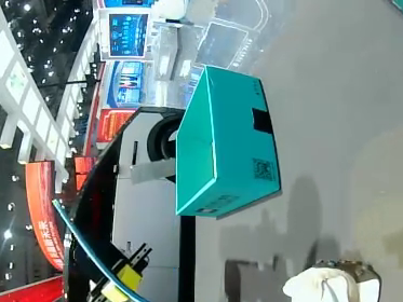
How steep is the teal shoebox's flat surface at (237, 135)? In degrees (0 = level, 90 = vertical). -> 88 deg
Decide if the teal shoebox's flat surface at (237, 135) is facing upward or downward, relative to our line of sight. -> Up
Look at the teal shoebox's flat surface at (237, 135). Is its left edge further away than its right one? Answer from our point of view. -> No
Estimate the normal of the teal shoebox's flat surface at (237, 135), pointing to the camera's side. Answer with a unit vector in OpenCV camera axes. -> x=0.31, y=-0.43, z=-0.85
